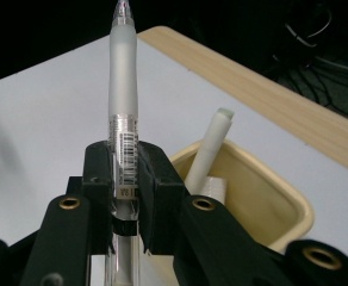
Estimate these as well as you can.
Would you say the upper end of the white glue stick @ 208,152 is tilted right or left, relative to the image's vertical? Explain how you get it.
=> Ends: upper 228,109; lower 188,192
Result: right
